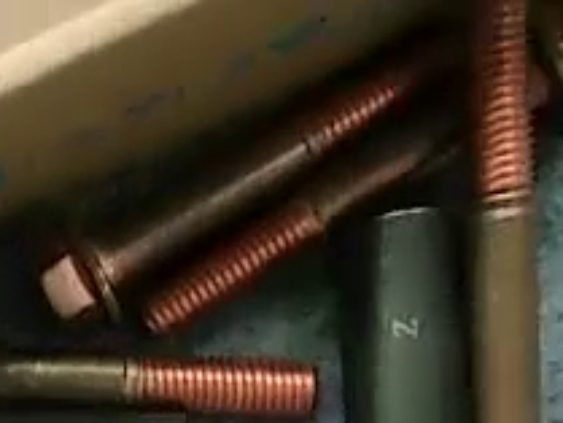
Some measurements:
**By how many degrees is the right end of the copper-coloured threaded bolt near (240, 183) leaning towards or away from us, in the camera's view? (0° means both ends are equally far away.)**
Away by 17°.

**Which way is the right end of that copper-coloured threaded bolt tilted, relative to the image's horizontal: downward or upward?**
Up.

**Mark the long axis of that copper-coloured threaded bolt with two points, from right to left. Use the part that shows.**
(454, 44) and (51, 306)

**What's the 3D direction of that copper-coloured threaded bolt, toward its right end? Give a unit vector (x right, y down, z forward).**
(0.82, -0.49, 0.30)

